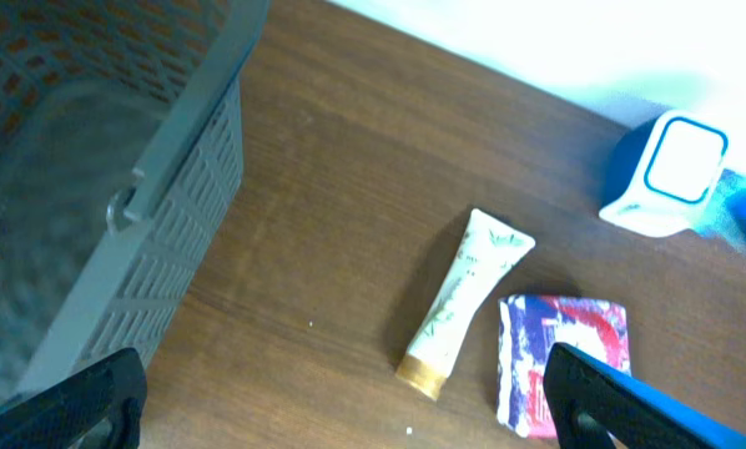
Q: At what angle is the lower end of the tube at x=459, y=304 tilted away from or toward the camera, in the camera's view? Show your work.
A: Ends: lower x=413, y=387; upper x=504, y=222
Axis, upper to lower (right, down, forward): x=-0.52, y=0.80, z=-0.30
Result: toward by 15 degrees
